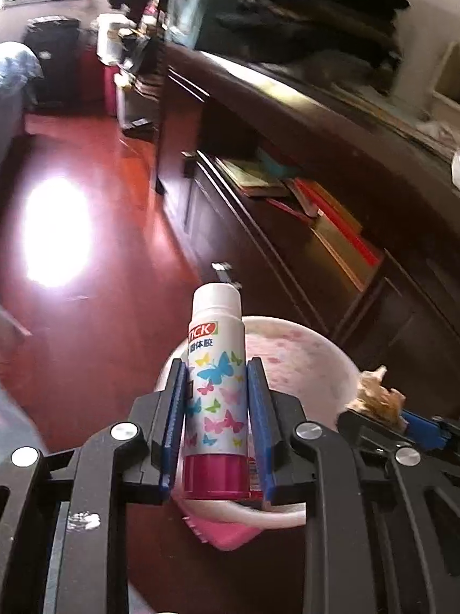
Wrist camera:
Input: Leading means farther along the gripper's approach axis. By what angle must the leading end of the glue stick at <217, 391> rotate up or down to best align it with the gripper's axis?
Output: Turn it 36 degrees down
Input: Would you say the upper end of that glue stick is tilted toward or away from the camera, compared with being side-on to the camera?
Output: Away
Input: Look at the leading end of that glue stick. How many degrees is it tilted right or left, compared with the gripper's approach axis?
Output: 2 degrees right
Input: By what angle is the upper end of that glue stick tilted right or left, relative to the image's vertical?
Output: 1 degree right
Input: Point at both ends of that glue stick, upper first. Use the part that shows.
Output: <219, 283> and <215, 499>
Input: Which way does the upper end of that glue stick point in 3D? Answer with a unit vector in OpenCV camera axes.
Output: (-0.01, -0.82, 0.58)
